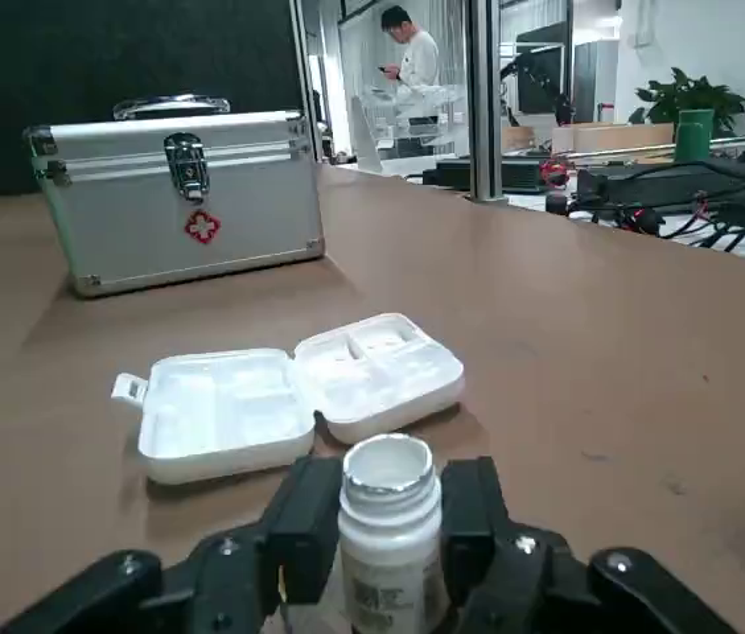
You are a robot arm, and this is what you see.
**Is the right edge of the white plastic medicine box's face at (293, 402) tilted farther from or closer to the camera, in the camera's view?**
closer to the camera

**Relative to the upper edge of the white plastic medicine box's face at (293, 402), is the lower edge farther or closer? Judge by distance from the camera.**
closer

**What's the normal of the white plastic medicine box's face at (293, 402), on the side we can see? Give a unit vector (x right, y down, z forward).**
(-0.12, -0.93, -0.35)

